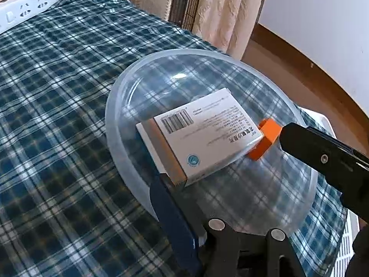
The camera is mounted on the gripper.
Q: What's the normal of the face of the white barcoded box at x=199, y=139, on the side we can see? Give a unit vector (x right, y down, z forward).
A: (0.13, -0.52, -0.85)
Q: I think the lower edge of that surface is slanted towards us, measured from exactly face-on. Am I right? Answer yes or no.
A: Yes.
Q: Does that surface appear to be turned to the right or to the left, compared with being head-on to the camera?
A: To the right.
